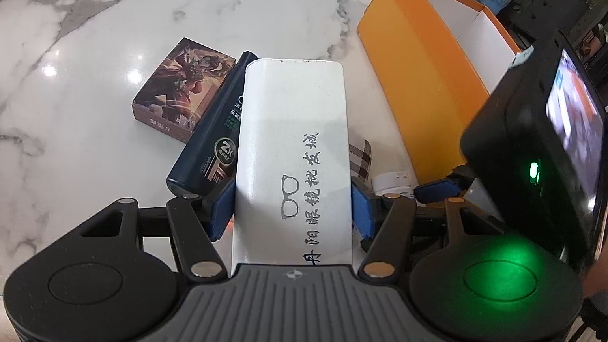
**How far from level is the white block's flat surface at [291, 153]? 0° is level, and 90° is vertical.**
20°

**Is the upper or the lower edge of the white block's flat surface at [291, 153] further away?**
The upper edge

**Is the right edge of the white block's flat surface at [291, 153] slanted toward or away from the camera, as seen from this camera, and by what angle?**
Away from the camera by 2°

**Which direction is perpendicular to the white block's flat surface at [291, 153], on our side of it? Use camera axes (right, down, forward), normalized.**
(0.07, -0.23, -0.97)

